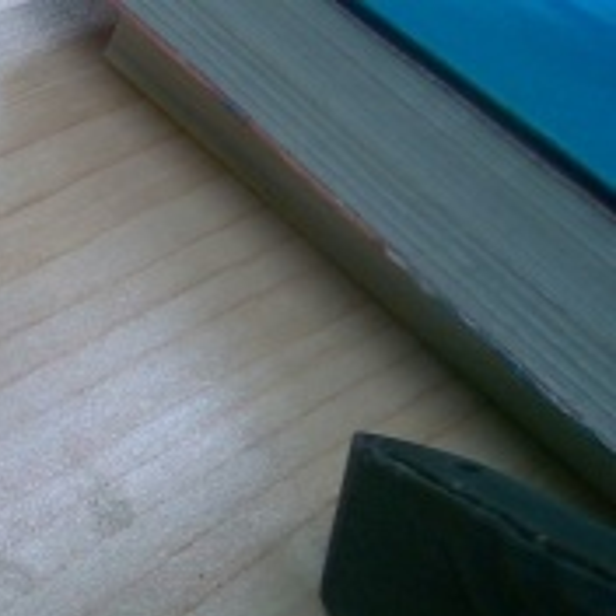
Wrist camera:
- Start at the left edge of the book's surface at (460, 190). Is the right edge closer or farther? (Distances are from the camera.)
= closer
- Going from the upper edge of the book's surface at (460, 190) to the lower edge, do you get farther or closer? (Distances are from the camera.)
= farther
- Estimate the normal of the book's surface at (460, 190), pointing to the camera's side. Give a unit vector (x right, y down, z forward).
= [-0.69, 0.40, -0.61]
